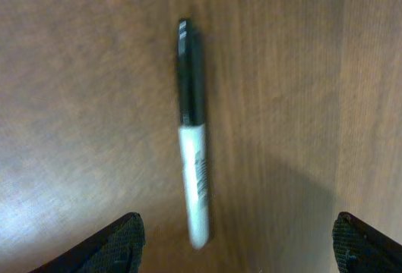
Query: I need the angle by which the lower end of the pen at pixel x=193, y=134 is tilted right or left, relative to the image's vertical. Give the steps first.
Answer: Ends: lower x=198, y=248; upper x=188, y=19
Result: 3° right.
